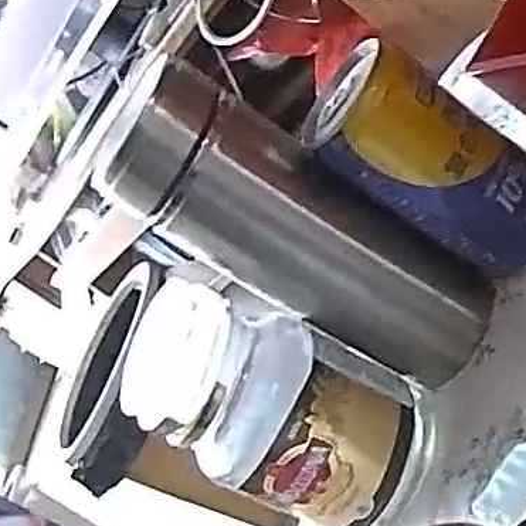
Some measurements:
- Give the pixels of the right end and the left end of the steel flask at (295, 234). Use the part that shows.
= (471, 357) and (128, 104)
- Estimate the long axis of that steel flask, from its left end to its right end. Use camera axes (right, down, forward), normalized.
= [0.80, 0.52, 0.30]
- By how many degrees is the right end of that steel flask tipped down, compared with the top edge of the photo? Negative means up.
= 36
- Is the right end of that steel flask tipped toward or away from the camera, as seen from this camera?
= Away.
